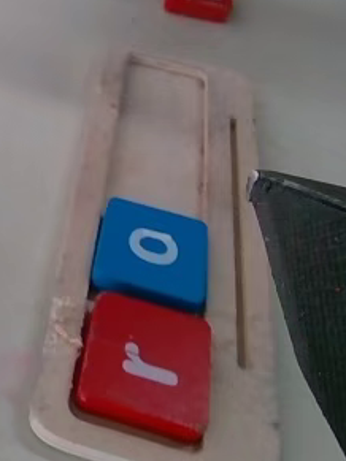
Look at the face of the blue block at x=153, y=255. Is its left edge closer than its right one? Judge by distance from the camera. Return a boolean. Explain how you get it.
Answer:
Normal (right, down, forward): [0.30, -0.59, -0.75]
Result: true
